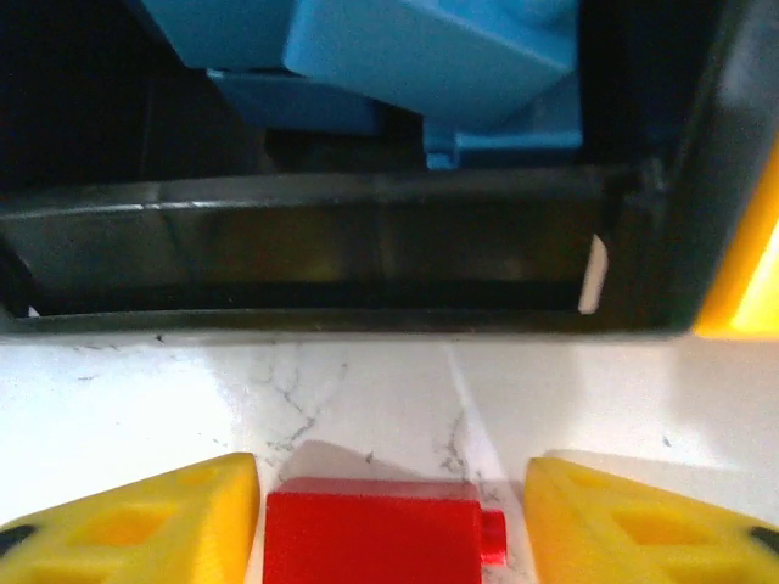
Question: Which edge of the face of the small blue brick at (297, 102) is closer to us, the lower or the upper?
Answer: upper

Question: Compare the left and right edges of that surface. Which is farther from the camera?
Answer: left

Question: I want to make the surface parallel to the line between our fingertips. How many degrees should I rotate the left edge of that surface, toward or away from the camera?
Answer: turn it 7° toward the camera

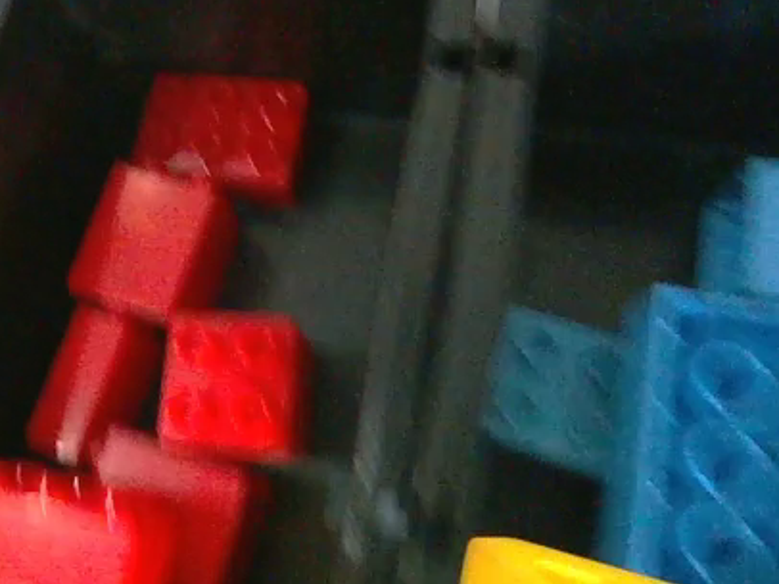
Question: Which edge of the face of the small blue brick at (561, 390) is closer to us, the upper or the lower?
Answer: lower

